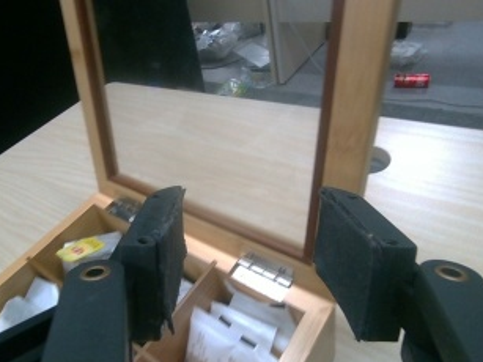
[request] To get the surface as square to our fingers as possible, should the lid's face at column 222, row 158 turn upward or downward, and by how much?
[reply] Turn it 8° up
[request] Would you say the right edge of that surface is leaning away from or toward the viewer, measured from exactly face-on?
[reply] Toward
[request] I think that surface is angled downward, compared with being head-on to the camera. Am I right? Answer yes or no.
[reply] Yes
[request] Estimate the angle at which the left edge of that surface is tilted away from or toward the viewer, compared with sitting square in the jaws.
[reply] 39° away
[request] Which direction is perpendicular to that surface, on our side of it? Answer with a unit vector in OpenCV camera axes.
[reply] [-0.58, 0.32, -0.75]
